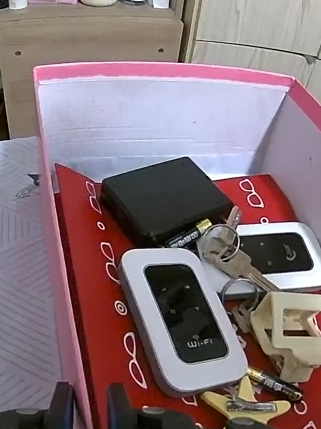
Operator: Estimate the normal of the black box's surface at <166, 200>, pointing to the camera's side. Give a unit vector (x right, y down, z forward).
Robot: (0.20, -0.69, -0.70)
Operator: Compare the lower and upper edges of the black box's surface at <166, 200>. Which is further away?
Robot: Upper.
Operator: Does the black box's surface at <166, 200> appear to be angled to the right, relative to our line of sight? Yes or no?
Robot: Yes.
